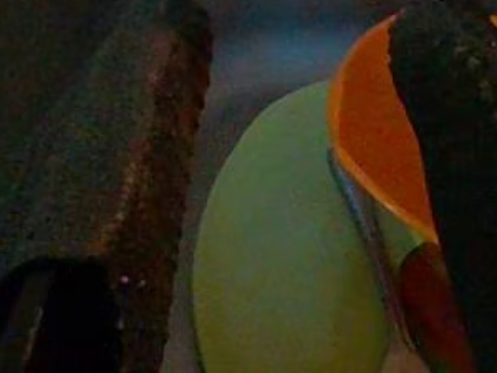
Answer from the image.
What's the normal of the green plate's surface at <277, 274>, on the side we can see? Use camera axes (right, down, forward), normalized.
x=-0.05, y=-0.69, z=-0.73
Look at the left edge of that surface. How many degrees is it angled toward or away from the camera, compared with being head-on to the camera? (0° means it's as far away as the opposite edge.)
Away from the camera by 1 degree
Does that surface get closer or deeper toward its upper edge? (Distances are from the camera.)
Deeper
